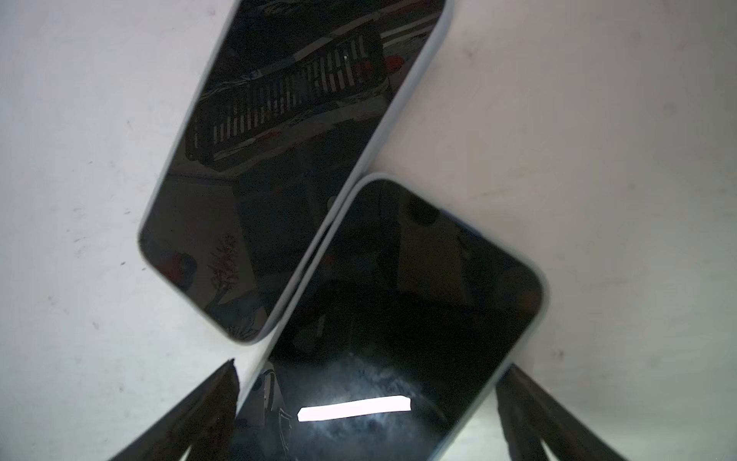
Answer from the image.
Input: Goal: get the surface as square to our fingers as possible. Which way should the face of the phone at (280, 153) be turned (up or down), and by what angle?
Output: turn it down by 22°
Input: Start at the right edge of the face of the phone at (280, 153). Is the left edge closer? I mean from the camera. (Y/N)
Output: N
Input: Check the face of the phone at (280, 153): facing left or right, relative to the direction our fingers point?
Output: left
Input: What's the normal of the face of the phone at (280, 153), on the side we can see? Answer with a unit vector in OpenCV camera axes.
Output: (-0.20, 0.09, -0.98)
